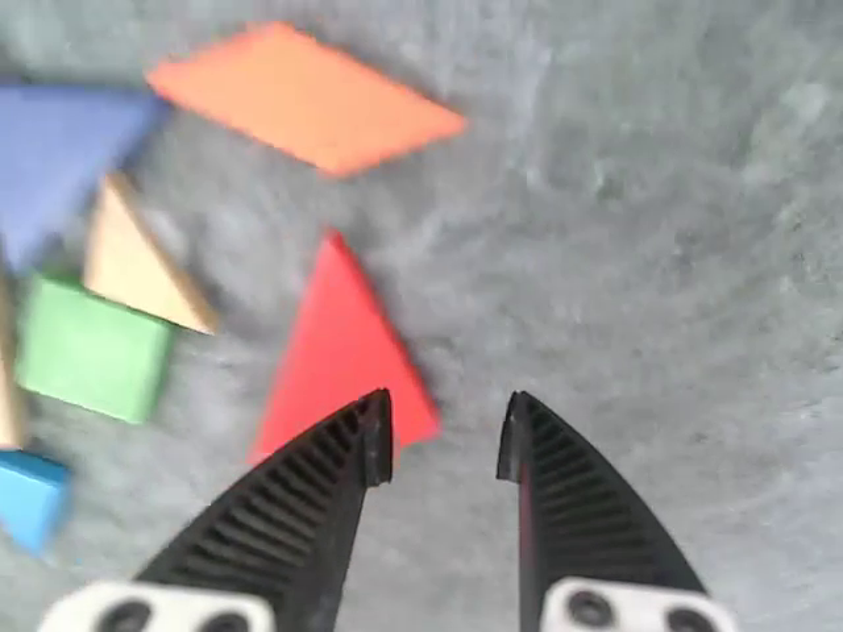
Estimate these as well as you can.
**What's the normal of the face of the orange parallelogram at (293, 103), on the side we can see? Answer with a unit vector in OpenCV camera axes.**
[0.00, 0.39, -0.92]

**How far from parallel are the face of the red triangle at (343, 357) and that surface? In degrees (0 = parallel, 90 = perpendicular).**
2 deg

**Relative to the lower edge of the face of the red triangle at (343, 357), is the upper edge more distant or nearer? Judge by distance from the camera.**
nearer

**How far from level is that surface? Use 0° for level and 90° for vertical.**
2 deg

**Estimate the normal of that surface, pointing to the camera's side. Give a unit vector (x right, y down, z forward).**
[-0.05, 0.40, -0.92]

